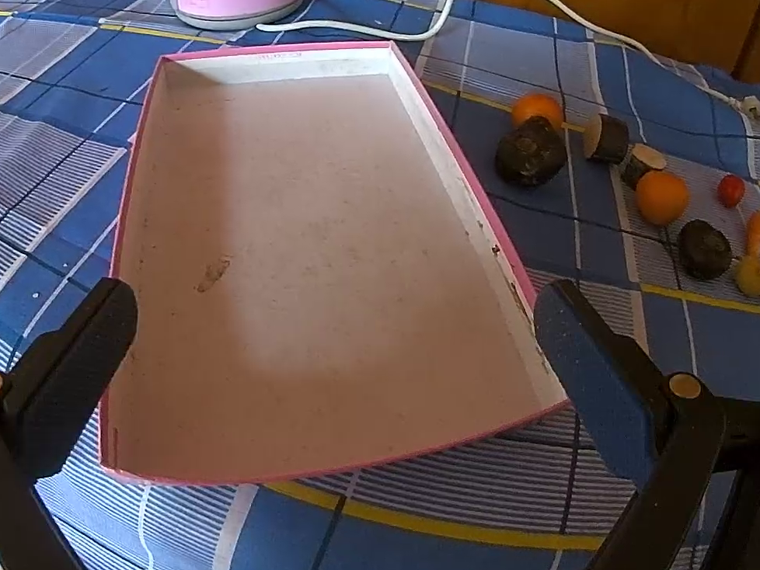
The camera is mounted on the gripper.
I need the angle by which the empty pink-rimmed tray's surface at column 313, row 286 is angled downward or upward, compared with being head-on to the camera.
Upward by 33°.

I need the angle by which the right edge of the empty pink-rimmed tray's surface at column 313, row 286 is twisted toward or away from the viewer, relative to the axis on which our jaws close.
Away from the viewer by 1°.

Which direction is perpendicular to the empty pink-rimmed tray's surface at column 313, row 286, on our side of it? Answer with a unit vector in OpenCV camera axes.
x=0.10, y=-0.55, z=-0.83

